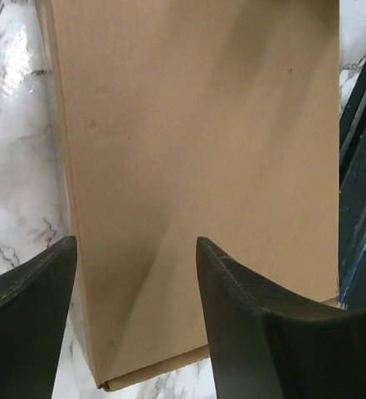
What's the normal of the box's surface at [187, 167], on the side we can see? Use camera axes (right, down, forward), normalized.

[0.46, 0.13, -0.88]

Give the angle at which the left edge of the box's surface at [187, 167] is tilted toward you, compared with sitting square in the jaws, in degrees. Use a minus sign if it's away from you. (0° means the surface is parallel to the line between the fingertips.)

22

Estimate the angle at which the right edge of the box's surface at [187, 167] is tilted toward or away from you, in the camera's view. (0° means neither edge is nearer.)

Away from me by 28 deg

